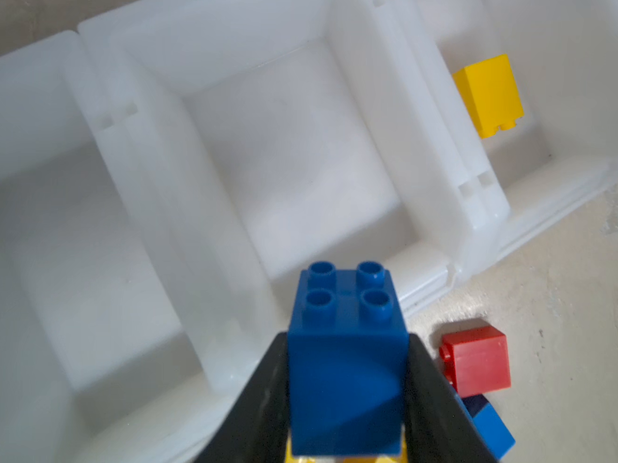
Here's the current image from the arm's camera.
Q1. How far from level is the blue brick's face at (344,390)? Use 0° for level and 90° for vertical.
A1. 13°

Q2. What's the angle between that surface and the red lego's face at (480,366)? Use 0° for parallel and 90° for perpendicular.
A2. 11°

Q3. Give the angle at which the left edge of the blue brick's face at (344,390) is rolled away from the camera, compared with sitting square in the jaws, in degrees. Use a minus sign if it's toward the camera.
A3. 0

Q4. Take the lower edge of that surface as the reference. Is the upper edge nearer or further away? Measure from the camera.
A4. nearer

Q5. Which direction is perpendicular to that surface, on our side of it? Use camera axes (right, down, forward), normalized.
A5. [-0.12, 0.26, -0.96]

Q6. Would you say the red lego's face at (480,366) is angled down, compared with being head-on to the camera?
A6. yes

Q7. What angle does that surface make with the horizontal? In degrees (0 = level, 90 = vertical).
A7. 2°

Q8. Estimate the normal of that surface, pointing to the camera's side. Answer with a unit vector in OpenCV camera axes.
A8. [0.02, 0.12, -0.99]

